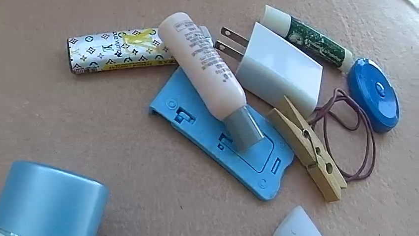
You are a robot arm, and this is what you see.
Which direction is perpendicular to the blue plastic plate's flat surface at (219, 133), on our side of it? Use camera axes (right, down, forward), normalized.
[0.29, -0.42, -0.86]
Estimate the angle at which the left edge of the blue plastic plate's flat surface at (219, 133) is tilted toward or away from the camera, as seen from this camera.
toward by 21 degrees
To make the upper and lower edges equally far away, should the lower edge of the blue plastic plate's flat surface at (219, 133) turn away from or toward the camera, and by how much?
turn it away from the camera by 23 degrees
